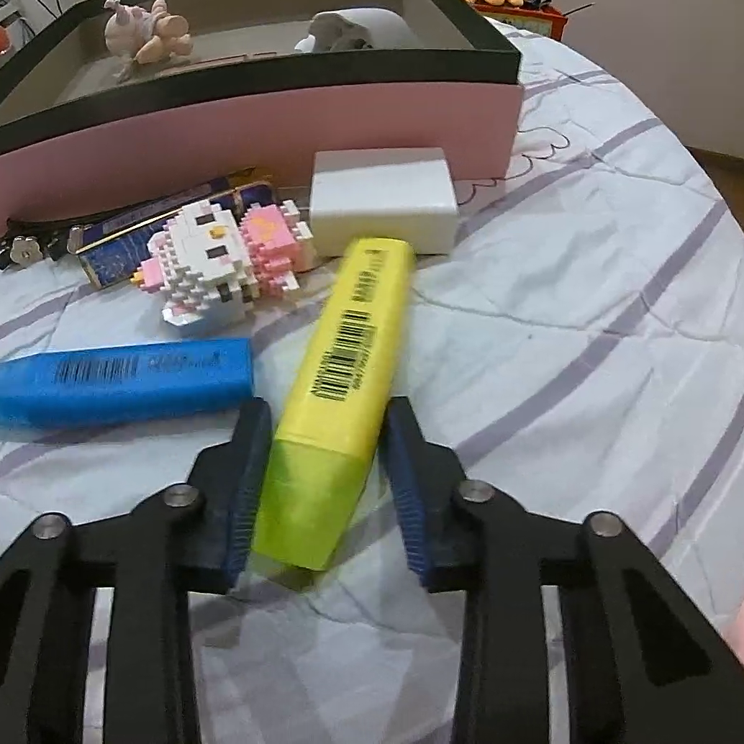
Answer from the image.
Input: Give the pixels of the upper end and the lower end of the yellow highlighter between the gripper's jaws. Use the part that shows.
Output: column 387, row 235 and column 282, row 580
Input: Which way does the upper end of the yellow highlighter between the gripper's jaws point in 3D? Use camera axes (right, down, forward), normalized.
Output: x=0.23, y=-0.86, z=0.45
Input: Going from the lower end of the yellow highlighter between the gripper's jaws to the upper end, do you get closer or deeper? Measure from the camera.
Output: deeper
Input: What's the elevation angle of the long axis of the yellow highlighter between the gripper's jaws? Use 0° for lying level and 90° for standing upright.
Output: 0 deg
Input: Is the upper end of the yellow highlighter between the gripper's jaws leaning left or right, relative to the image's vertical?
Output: right
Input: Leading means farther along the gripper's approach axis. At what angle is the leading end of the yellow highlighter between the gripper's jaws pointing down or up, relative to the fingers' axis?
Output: up by 40 deg
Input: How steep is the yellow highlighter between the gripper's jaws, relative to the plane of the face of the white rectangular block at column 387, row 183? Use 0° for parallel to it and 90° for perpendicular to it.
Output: 2 deg
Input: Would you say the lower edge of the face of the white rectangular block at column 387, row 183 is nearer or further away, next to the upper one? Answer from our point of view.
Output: nearer
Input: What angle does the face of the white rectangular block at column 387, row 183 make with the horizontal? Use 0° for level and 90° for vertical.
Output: 2 deg
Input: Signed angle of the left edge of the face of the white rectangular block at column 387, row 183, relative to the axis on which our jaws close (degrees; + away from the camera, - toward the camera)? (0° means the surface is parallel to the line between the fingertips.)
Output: 6
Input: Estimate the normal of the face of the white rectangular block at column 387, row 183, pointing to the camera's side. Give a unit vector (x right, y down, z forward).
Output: x=-0.01, y=-0.44, z=-0.90
